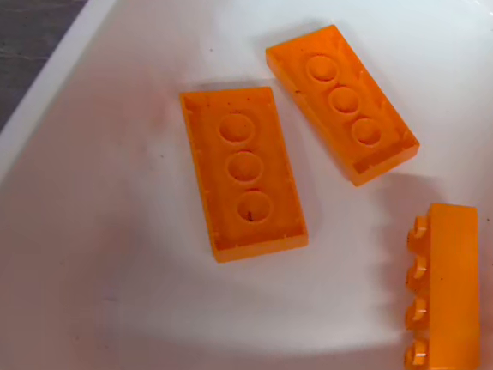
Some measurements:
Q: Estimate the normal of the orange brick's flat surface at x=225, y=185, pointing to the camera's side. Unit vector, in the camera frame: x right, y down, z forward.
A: [-0.09, -0.39, -0.92]
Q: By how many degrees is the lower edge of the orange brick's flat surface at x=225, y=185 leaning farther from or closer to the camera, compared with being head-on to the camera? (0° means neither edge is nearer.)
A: closer to the camera by 23 deg
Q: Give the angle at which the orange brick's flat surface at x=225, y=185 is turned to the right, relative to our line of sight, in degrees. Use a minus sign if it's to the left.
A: -7
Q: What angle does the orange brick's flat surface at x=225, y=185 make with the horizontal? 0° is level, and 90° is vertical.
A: 3 deg
